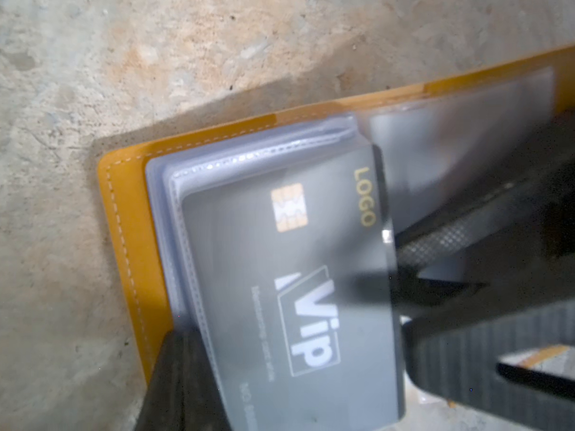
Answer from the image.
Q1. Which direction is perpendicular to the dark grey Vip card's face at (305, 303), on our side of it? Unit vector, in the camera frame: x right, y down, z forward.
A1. x=0.40, y=0.28, z=-0.87

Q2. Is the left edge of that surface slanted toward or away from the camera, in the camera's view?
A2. Toward

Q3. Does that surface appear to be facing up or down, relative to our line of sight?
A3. Down

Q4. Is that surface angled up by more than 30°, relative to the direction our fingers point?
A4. No

